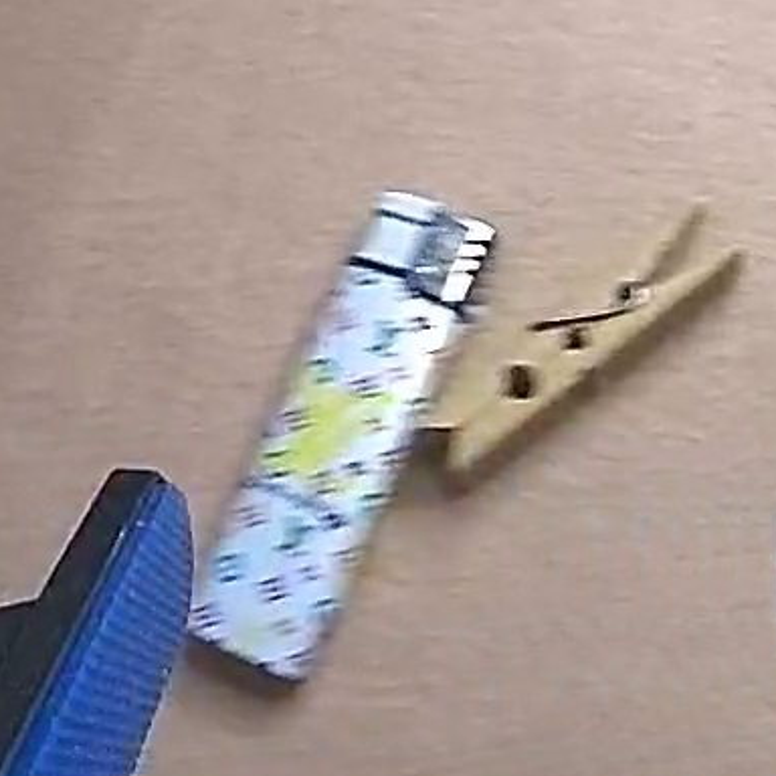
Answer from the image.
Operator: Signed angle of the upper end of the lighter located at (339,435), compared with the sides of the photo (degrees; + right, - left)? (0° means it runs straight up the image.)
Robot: 26
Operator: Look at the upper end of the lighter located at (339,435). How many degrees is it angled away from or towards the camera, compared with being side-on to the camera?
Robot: 7° away
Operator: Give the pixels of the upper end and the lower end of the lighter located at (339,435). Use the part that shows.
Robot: (451,207) and (228,663)
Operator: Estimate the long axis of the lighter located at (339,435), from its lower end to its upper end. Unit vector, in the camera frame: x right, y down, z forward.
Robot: (0.43, -0.89, 0.17)
